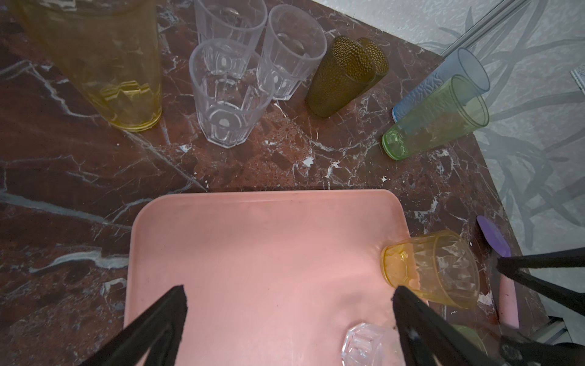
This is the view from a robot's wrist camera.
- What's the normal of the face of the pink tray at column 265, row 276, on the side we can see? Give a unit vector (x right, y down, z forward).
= x=0.40, y=-0.31, z=-0.86
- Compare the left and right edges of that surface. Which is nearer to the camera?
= Left
